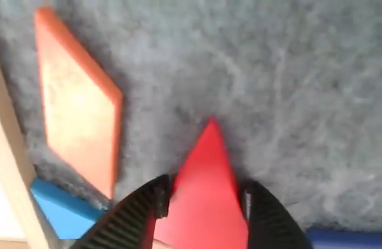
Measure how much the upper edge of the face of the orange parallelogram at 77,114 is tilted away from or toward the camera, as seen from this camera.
toward by 30 degrees
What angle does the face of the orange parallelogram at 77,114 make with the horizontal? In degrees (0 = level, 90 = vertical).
2 degrees
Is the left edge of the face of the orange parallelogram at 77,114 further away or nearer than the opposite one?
further away
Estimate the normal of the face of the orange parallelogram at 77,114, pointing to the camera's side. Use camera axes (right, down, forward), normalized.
(-0.08, 0.48, -0.87)
